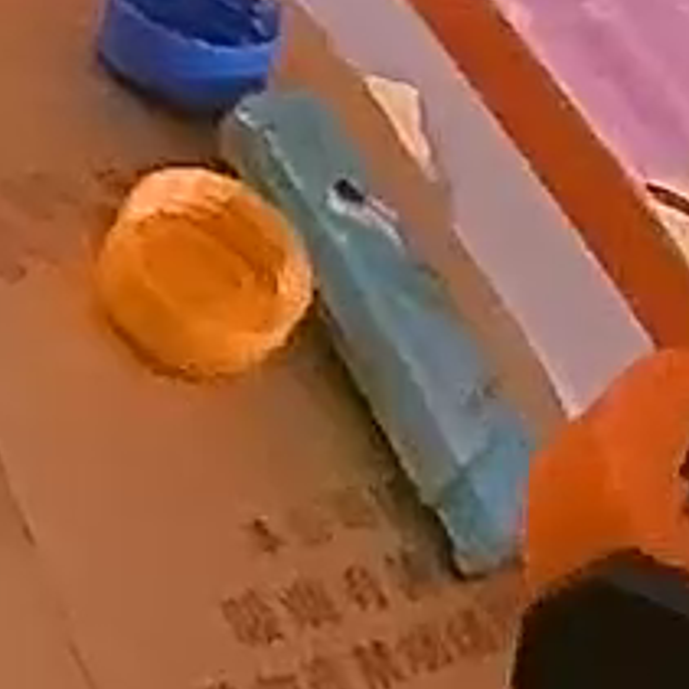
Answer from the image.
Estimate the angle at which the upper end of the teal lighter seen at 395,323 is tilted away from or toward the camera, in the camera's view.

21 deg away.

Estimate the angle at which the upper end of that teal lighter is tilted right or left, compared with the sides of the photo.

29 deg left.

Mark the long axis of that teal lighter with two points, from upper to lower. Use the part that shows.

262,90 and 518,560

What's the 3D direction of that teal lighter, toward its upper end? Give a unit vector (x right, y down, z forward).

(-0.46, -0.81, 0.36)

